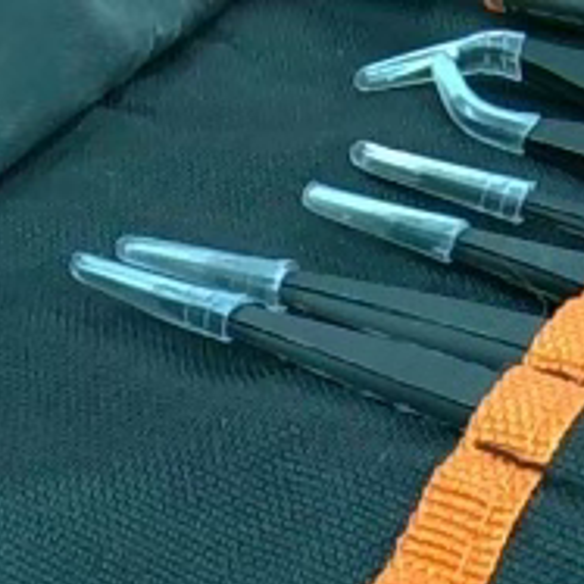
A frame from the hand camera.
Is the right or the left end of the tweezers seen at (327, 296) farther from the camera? Left
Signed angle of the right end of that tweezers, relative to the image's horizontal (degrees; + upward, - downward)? -14
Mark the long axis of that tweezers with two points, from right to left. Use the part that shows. (535, 347) and (117, 245)
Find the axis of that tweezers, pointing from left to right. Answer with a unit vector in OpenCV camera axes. x=0.90, y=0.21, z=-0.39
